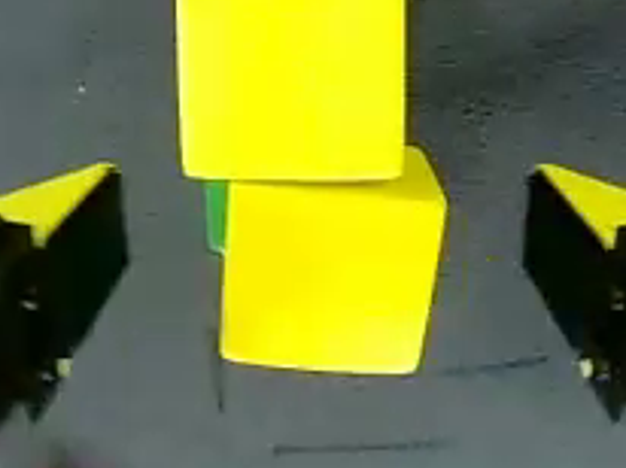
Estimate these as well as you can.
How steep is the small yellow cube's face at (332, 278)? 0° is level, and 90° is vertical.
1 deg.
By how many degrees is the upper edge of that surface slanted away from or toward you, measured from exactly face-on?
28 deg toward me.
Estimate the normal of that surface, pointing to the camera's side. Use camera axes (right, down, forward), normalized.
x=-0.02, y=0.40, z=-0.91
